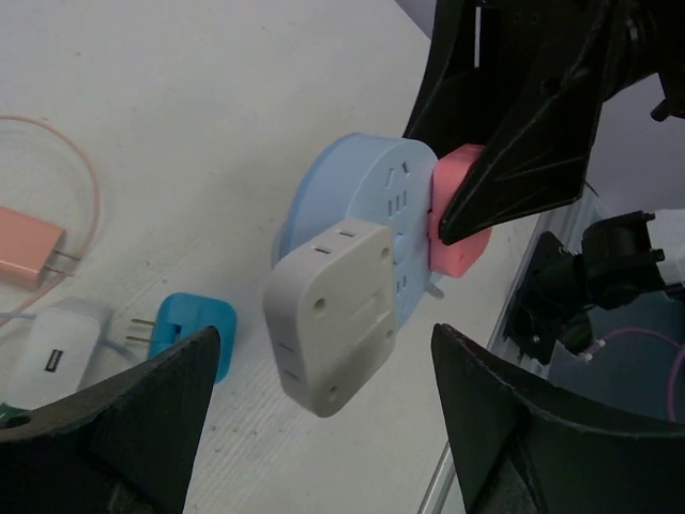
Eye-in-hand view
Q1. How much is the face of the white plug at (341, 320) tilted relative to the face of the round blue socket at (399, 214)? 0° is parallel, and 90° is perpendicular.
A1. 0 degrees

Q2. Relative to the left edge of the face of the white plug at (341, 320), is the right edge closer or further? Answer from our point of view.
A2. Further

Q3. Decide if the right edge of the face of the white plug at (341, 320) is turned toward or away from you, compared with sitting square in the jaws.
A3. Away from me

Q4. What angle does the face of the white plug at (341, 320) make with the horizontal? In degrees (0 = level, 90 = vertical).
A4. 41 degrees

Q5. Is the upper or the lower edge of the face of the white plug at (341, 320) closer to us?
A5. The upper edge

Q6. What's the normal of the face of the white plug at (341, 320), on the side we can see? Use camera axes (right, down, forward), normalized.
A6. (0.78, 0.24, -0.58)

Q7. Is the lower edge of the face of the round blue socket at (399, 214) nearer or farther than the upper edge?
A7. Farther

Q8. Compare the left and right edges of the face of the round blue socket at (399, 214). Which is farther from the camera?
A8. The right edge

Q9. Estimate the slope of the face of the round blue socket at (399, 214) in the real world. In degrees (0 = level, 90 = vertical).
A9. 41 degrees

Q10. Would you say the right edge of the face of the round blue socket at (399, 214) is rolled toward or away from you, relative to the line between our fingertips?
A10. Away from me

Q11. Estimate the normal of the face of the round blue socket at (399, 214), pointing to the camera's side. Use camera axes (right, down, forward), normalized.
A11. (0.78, 0.24, -0.58)

